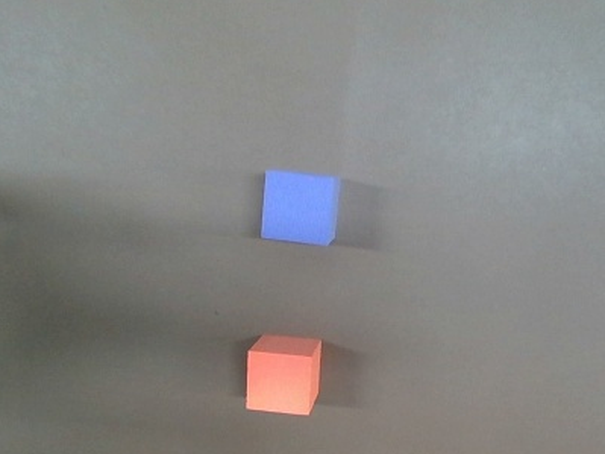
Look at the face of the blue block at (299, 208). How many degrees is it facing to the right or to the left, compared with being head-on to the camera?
13° to the left.

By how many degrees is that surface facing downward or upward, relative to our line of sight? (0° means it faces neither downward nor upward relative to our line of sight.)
5° downward.

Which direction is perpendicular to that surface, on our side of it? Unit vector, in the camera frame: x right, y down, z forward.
(-0.22, 0.12, -0.97)

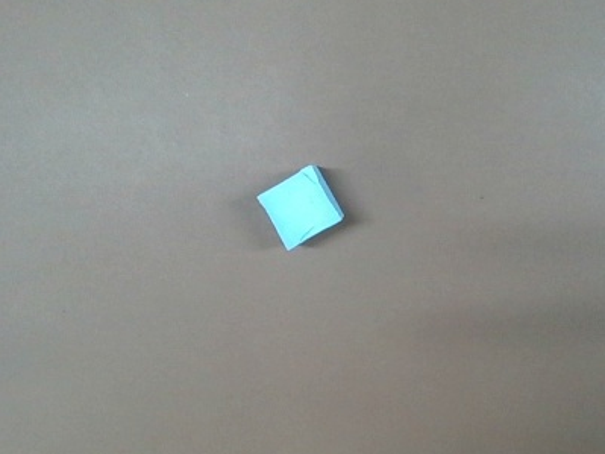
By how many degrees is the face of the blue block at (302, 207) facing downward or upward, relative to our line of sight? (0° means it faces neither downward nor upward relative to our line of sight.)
2° upward.

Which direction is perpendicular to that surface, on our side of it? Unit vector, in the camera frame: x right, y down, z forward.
(-0.09, 0.00, -1.00)

